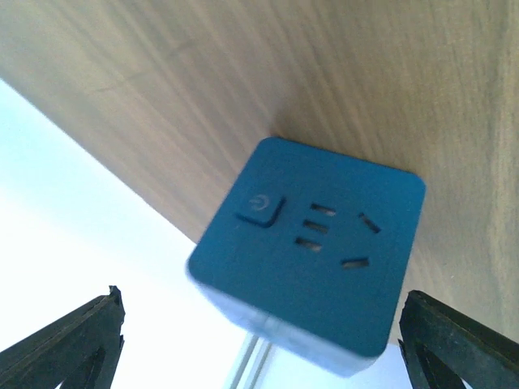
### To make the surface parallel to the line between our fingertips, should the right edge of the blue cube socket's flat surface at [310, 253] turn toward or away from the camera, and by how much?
Turn it 7 degrees away from the camera

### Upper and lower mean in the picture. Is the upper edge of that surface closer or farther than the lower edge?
Farther

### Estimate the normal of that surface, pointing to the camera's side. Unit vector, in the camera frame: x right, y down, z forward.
x=-0.13, y=-0.56, z=-0.82

